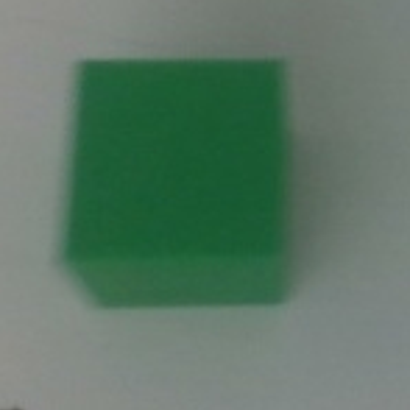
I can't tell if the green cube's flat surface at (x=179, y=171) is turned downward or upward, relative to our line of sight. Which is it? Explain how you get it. Normal (right, down, forward): x=-0.09, y=-0.27, z=-0.96
Result: up
